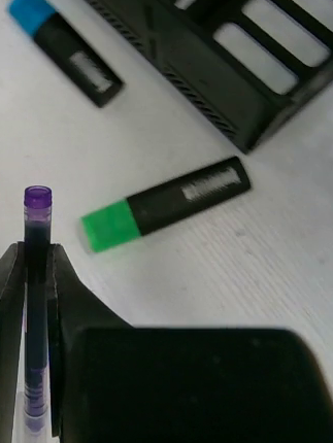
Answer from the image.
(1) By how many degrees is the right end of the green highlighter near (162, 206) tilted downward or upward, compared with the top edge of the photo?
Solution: 23° up
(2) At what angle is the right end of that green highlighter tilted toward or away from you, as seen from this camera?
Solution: 3° away
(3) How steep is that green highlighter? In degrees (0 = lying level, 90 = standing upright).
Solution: 2°
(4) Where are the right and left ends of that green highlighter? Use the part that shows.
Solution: (245, 171) and (86, 238)
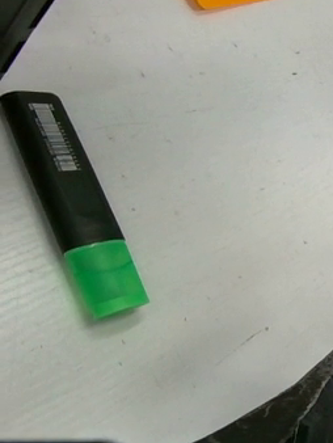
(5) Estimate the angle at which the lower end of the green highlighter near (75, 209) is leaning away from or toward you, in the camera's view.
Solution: 16° toward
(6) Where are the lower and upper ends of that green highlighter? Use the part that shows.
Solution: (119, 312) and (24, 90)
